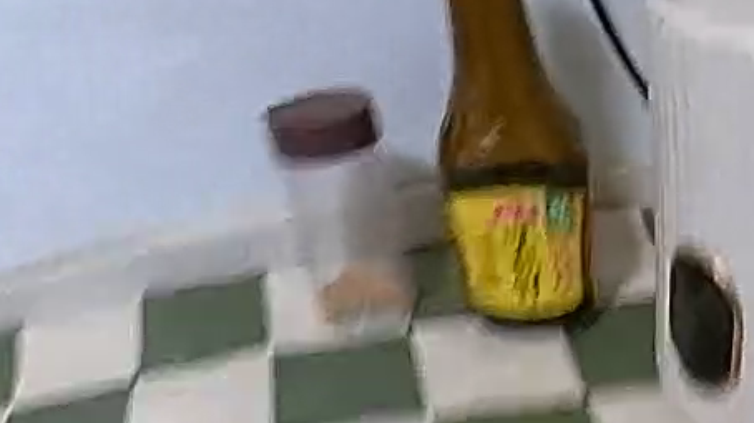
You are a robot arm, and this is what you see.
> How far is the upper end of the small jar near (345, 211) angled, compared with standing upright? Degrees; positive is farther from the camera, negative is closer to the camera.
0
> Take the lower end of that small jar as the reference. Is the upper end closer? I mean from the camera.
Yep.
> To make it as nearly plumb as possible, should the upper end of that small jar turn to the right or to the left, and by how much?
0°.
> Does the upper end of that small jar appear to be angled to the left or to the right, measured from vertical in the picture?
Left.
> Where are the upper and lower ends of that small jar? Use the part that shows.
(315, 91) and (372, 333)
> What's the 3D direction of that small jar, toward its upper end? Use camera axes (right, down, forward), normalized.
x=-0.16, y=-0.89, z=-0.43
